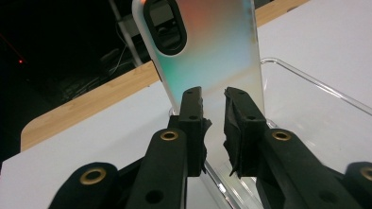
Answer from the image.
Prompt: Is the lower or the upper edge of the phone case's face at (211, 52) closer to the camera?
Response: upper

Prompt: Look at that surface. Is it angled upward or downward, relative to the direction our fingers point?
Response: down

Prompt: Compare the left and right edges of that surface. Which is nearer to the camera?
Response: left

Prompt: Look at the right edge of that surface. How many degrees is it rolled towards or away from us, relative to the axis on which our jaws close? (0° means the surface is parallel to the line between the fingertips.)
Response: 29 deg away

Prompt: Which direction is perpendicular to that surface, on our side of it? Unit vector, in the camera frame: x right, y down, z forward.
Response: [0.42, 0.43, -0.79]

